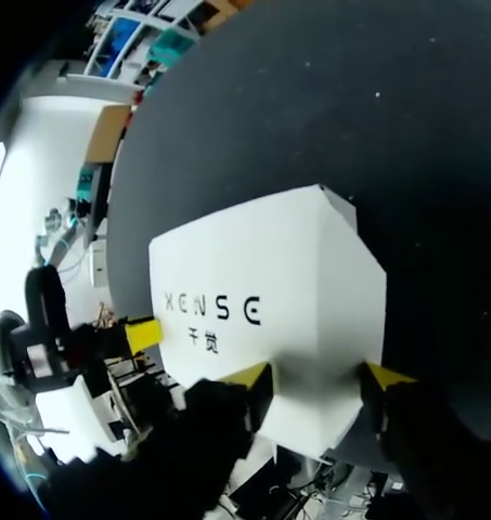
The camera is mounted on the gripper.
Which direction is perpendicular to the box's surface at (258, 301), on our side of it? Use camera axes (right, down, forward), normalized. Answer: (-0.72, -0.03, -0.69)
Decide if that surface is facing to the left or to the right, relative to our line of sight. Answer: Left.
